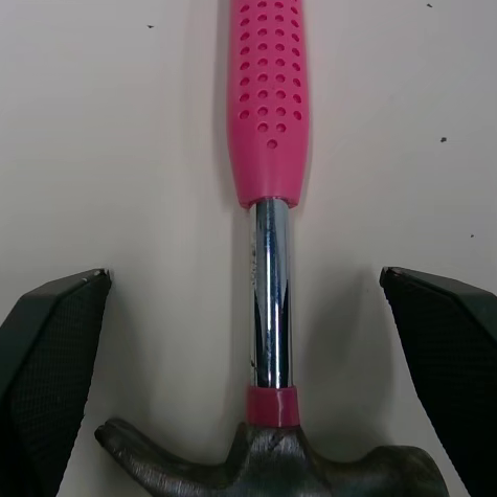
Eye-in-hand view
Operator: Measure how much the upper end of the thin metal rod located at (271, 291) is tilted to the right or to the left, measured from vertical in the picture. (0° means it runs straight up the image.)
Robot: 0°
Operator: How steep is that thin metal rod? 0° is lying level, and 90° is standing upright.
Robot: 3°
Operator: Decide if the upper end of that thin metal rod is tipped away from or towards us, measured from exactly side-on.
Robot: Away
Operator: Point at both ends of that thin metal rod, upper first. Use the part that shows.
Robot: (270, 199) and (272, 387)
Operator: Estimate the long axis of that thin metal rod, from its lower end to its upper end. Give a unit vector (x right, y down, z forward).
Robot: (0.01, -0.95, 0.32)
